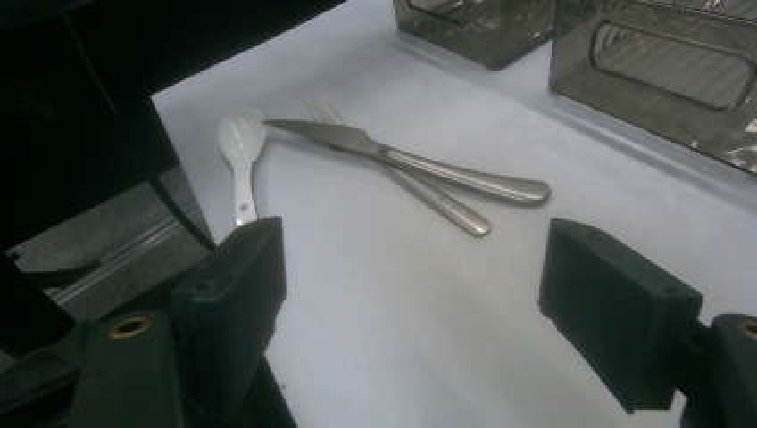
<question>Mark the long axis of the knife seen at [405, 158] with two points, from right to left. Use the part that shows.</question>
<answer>[545, 203] and [266, 115]</answer>
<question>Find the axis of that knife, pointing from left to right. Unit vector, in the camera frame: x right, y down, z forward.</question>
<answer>x=0.83, y=0.34, z=-0.45</answer>
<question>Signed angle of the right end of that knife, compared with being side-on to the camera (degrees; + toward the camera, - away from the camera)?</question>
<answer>29</answer>
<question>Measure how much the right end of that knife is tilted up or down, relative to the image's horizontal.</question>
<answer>18 degrees down.</answer>
